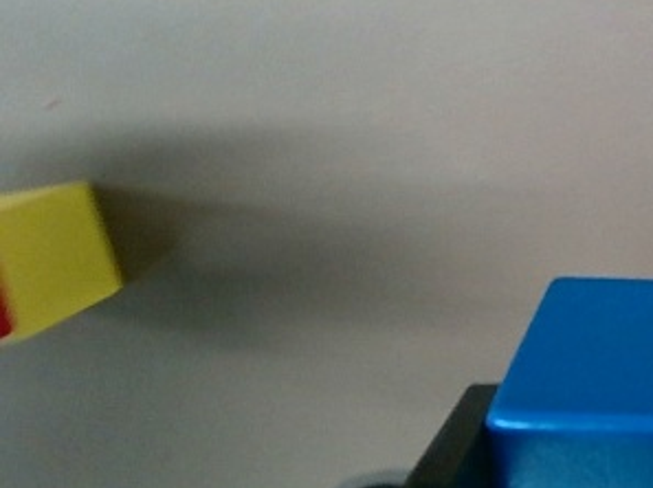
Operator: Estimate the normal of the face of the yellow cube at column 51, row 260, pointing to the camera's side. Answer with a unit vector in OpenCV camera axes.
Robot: [0.85, -0.08, -0.52]
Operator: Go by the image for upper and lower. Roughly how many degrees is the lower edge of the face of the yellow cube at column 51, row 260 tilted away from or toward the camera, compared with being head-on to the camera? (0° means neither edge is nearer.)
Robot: toward by 6°
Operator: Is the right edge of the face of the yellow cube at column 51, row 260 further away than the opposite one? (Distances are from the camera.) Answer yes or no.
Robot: yes
